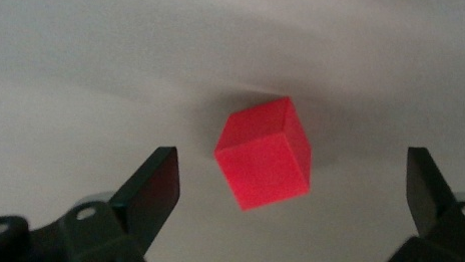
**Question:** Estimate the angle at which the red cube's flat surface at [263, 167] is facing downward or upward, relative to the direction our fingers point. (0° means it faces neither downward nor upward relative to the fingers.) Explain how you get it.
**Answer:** Normal (right, down, forward): x=-0.21, y=0.49, z=-0.85
Fingers: x=0.21, y=-0.34, z=0.92
Result: 9 degrees down.

